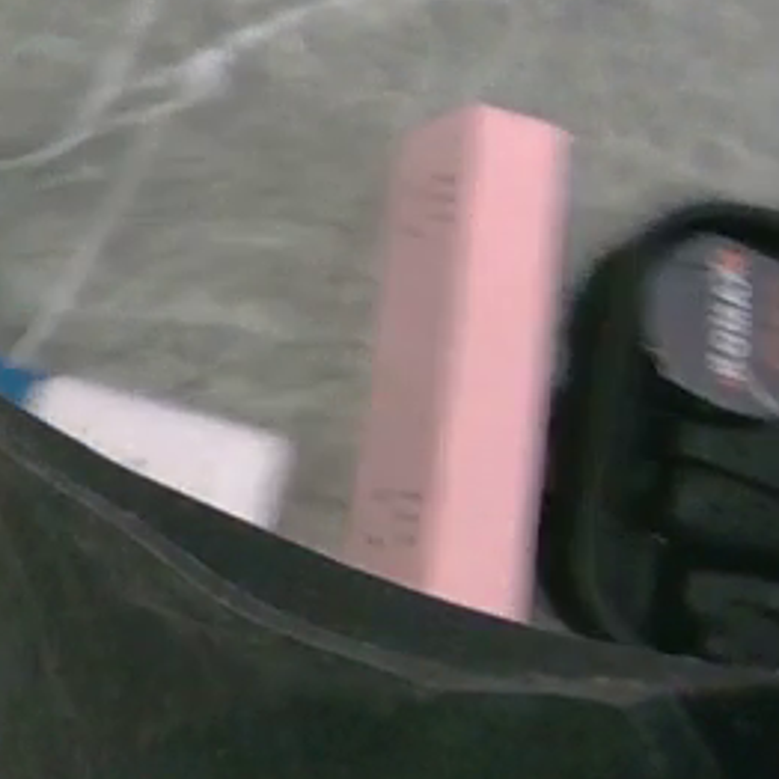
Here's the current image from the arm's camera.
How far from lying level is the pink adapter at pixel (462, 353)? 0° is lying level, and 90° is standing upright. 0 degrees
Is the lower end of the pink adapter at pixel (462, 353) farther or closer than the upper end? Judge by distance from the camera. closer
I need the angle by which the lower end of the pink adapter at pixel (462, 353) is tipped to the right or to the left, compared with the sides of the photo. left by 6 degrees
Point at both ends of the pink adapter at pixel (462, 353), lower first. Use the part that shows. (438, 602) and (486, 105)
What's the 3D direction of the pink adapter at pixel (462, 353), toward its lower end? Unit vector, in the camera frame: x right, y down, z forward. [-0.12, 0.97, -0.20]
